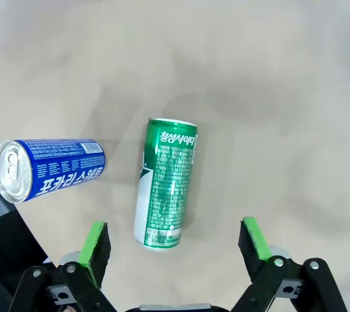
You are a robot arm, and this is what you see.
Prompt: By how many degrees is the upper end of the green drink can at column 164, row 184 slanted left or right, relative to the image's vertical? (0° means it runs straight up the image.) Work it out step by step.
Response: Ends: upper column 171, row 119; lower column 157, row 249
Result: 6 degrees right

